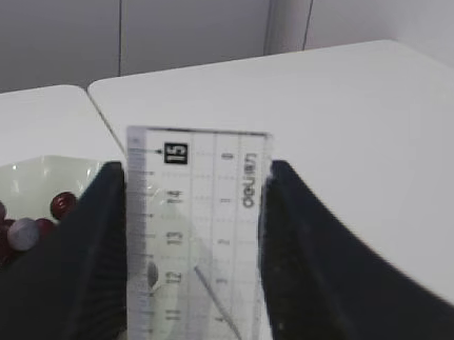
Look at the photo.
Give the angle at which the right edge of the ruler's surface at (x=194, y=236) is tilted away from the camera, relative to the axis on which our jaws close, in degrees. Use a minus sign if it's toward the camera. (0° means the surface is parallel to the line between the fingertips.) -4
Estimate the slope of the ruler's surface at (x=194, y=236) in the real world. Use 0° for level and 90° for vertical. 80°.
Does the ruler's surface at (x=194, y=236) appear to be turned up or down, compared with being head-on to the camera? Down.
